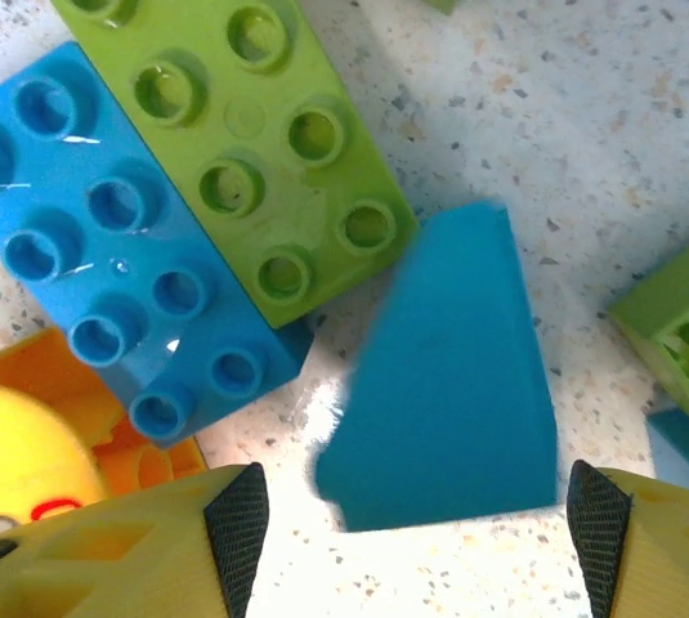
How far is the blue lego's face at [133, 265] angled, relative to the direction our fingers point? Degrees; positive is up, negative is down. 12
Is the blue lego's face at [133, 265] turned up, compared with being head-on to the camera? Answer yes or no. no
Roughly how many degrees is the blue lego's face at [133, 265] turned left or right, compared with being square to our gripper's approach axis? right by 5°
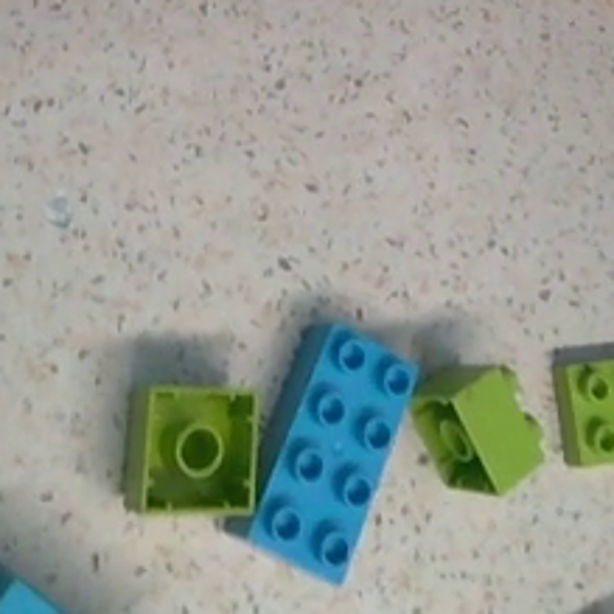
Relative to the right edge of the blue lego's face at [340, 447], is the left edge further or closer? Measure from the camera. closer
